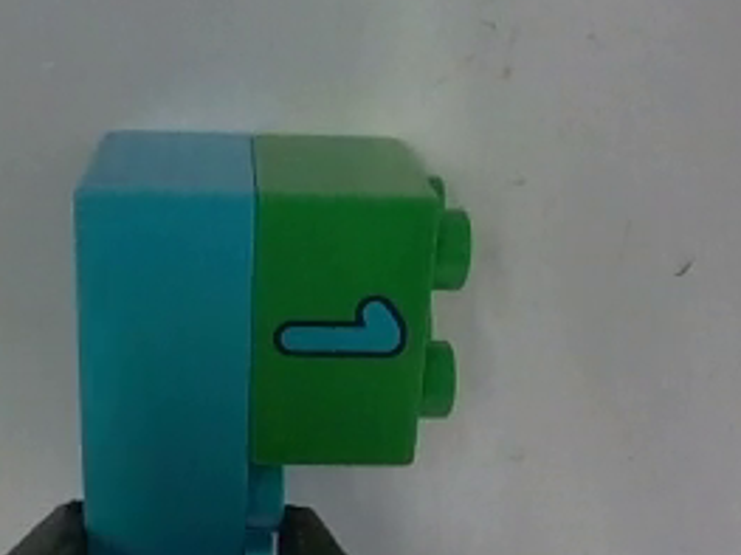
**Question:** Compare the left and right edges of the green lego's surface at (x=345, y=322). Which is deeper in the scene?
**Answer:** the right edge

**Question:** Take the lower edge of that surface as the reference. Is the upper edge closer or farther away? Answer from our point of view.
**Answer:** closer

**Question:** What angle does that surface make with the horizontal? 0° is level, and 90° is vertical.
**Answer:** 5 degrees

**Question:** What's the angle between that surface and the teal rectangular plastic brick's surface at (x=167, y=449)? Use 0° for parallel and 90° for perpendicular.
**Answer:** 4 degrees

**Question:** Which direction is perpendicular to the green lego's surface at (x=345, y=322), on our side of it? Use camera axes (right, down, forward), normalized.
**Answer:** (0.19, 0.31, -0.93)

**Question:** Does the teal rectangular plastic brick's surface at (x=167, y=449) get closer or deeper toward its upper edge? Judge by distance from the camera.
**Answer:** closer

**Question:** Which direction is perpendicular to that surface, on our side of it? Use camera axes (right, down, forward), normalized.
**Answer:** (0.12, 0.32, -0.94)

